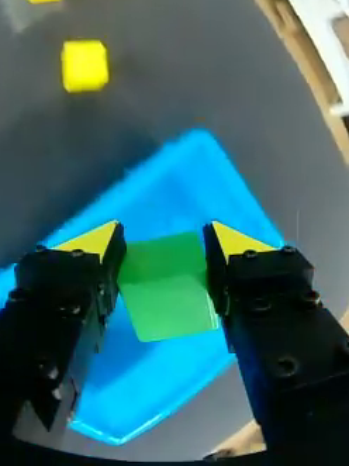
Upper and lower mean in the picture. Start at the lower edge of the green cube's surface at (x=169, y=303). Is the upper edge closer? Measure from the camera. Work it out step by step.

Normal (right, down, forward): x=0.01, y=0.42, z=-0.91
Result: yes

